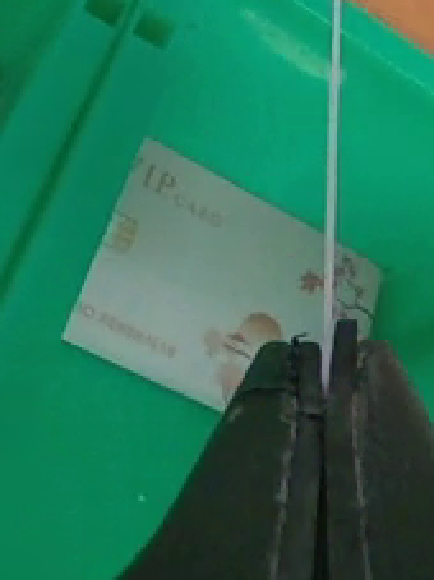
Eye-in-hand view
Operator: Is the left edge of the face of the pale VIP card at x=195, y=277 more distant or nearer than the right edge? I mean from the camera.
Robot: Nearer.
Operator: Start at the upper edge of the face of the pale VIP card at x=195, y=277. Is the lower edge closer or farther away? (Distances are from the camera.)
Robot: Closer.
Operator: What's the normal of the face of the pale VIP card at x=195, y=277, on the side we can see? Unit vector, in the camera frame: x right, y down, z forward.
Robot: (0.46, -0.25, -0.85)
